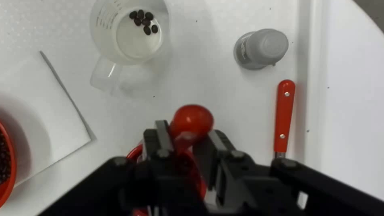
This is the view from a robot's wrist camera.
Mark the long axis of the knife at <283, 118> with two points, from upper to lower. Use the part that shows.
<286, 79> and <279, 157>
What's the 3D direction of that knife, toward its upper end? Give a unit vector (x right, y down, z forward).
[0.06, -0.99, -0.11]
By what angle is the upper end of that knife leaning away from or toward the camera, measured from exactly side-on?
7° toward
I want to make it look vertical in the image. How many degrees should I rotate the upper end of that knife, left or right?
Turn it 5° left
